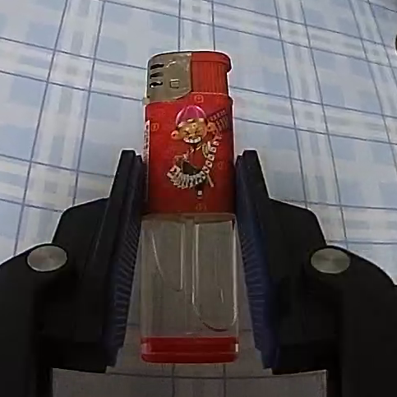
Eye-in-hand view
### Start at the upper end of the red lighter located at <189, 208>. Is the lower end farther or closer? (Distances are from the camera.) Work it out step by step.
Ends: lower <191, 363>; upper <188, 52>
Axis, upper to lower (right, down, forward): x=0.02, y=0.98, z=-0.21
Result: Closer.

